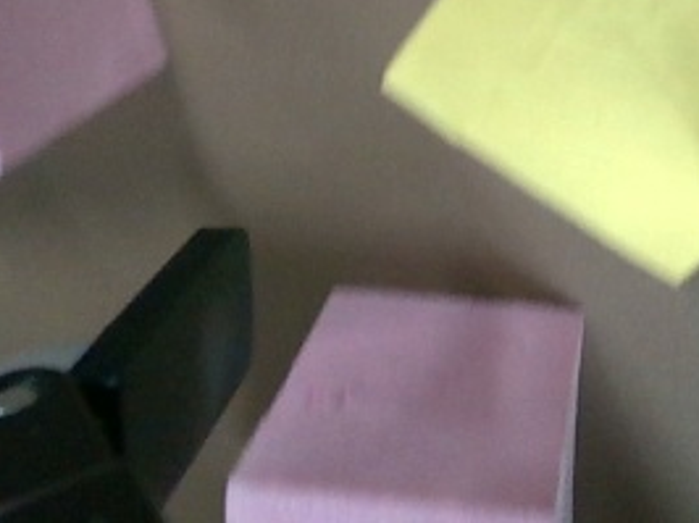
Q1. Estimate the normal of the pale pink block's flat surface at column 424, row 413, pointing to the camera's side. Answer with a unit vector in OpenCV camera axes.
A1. [-0.03, -0.87, -0.49]

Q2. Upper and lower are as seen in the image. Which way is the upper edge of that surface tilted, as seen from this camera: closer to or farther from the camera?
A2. Farther

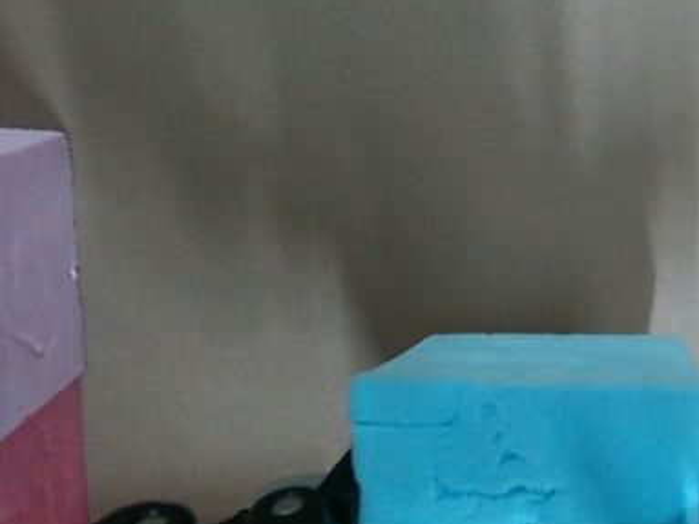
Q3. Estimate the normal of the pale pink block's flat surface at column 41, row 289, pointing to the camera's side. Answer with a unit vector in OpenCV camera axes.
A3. [0.98, 0.05, -0.17]

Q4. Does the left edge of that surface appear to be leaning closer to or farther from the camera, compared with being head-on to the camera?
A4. Closer

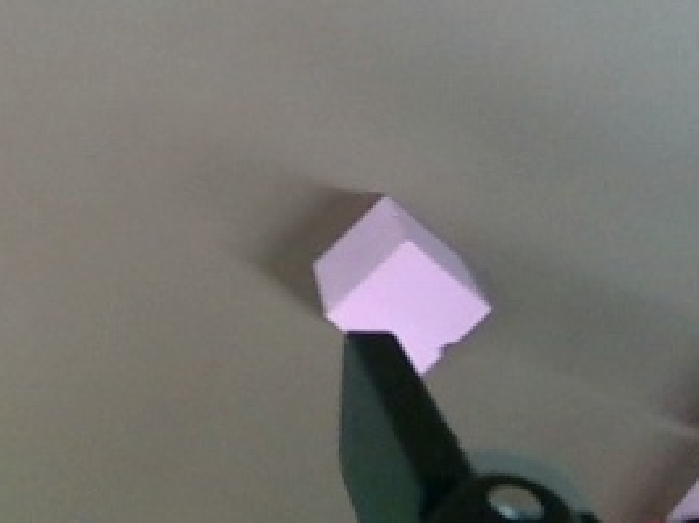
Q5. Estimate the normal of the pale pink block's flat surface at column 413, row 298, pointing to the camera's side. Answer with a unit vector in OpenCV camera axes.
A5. [0.14, 0.43, -0.89]

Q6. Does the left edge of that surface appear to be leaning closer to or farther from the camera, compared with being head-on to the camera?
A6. Closer

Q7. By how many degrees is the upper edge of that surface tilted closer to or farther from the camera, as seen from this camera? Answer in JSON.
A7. {"direction": "closer", "degrees": 28}

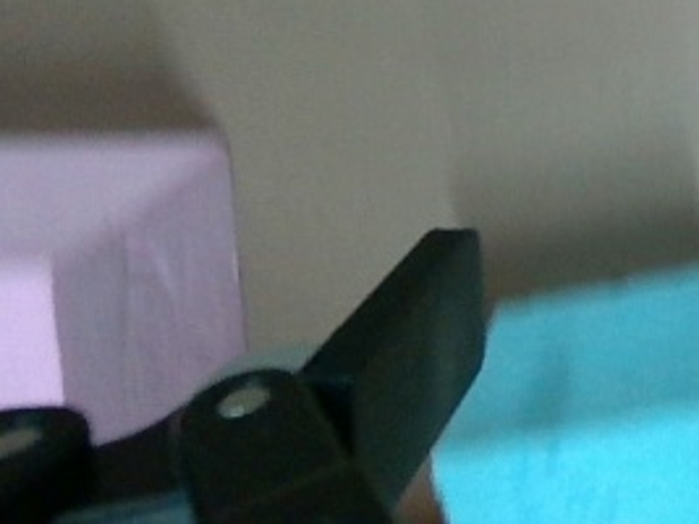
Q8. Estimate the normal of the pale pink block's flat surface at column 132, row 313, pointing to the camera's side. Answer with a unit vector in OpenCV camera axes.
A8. [0.93, 0.03, -0.38]

